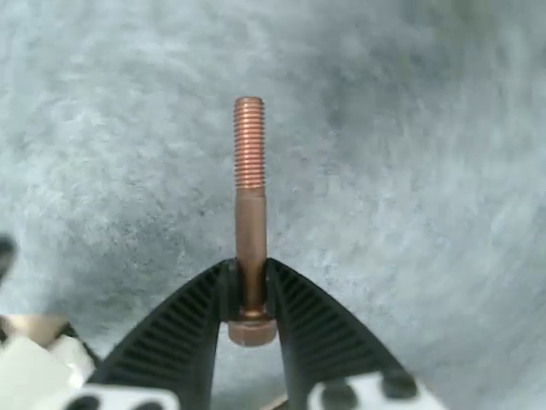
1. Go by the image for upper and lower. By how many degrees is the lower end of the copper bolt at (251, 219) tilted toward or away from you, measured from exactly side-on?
6 degrees away from me.
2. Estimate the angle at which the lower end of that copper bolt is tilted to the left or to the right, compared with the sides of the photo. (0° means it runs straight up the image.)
2 degrees to the right.
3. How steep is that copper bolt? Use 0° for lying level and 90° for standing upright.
20 degrees.
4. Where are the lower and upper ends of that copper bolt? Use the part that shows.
(255, 345) and (248, 96)
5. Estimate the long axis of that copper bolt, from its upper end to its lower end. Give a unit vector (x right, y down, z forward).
x=0.03, y=1.00, z=0.05
